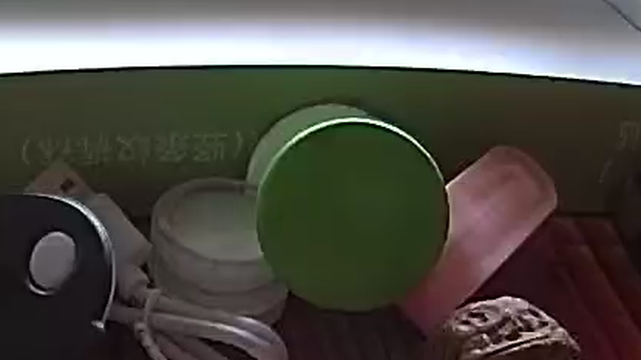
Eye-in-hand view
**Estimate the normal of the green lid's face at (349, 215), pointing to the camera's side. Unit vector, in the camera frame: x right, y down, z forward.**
x=0.13, y=0.14, z=-0.98

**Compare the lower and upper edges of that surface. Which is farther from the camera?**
Lower

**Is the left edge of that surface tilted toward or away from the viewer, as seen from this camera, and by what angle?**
9 degrees toward

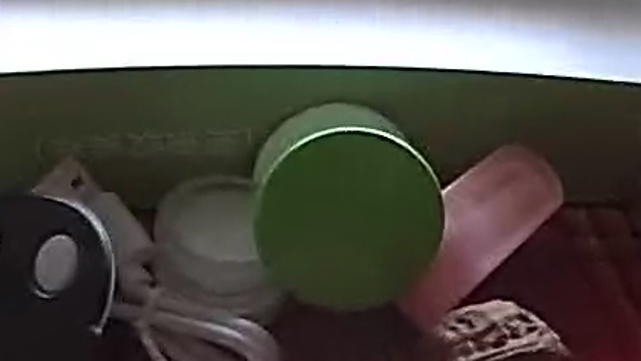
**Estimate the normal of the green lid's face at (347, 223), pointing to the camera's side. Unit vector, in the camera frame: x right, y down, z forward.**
x=0.07, y=0.19, z=-0.98

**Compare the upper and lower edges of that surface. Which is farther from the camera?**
Lower

